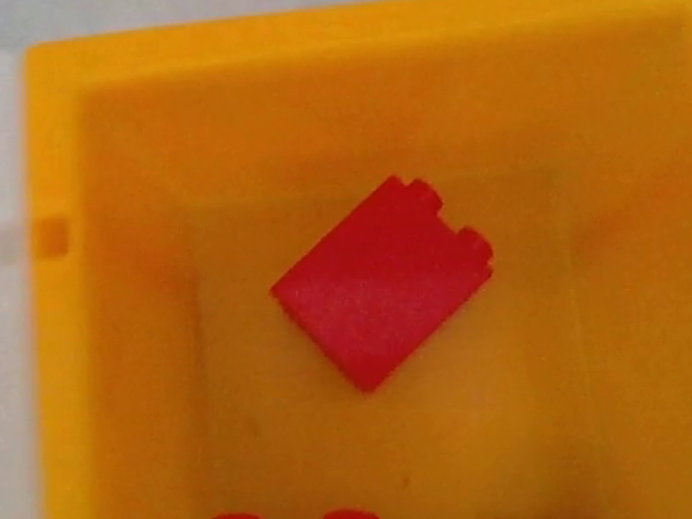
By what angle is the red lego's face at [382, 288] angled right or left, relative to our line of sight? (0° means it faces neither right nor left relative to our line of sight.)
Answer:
3° right
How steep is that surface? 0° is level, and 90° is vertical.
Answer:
2°
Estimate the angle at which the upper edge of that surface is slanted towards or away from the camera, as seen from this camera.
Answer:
7° away
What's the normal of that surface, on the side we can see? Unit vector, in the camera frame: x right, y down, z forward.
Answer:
(0.00, -0.17, -0.99)
